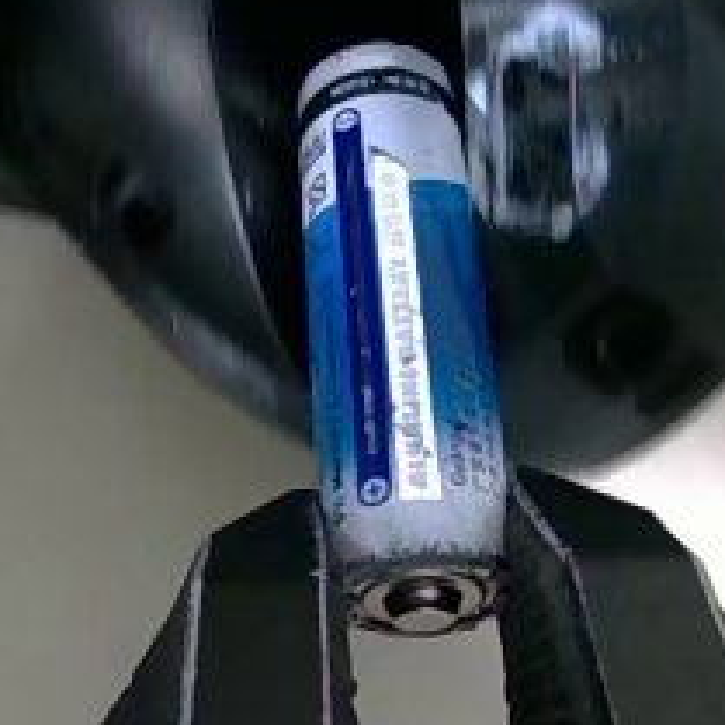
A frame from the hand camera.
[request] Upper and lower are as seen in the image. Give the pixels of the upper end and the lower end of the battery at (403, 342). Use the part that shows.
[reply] (378, 43) and (426, 634)
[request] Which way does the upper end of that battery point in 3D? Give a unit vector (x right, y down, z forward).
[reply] x=-0.06, y=-0.86, z=0.51
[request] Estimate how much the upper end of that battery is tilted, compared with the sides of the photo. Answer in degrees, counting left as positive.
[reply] 5
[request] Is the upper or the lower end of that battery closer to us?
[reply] Lower
